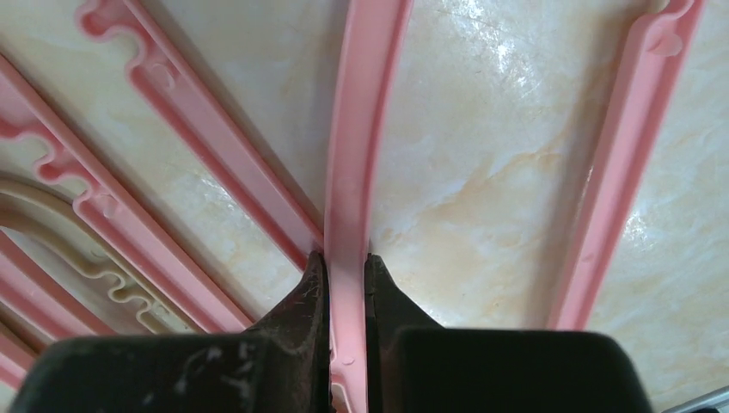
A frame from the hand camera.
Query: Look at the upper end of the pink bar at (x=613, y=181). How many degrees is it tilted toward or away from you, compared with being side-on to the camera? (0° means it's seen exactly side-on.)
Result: Toward me by 33°.
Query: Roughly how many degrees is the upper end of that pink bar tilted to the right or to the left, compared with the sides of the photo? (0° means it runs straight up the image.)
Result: To the right by 18°.
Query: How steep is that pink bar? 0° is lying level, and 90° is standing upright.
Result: 0°.
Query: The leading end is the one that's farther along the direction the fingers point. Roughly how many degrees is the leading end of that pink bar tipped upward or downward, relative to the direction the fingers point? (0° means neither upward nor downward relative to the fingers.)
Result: Upward by 75°.
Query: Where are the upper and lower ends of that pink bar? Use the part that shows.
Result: (x=672, y=0) and (x=564, y=333)
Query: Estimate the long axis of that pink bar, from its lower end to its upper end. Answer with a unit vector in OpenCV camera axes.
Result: x=-0.11, y=-0.82, z=-0.56
